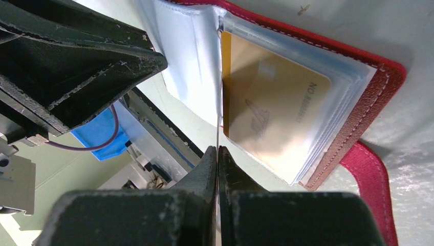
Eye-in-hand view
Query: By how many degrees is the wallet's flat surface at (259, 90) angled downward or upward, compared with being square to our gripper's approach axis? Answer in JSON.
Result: {"direction": "down", "degrees": 2}
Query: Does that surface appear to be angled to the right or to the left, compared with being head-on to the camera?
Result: Left.
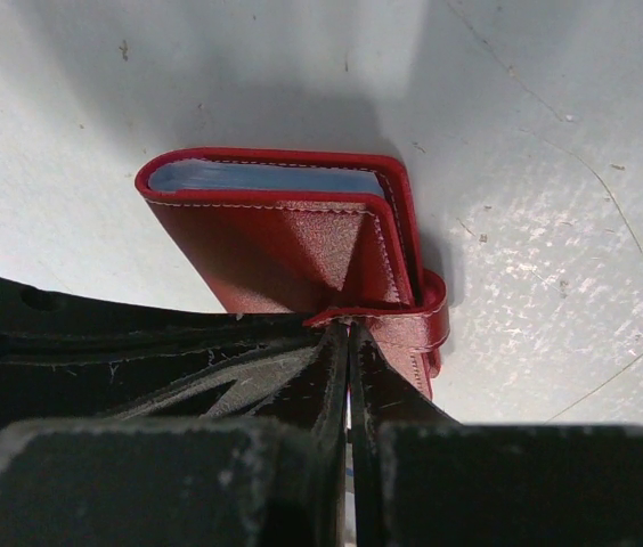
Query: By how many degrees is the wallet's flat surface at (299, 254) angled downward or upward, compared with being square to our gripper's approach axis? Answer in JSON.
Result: {"direction": "down", "degrees": 1}
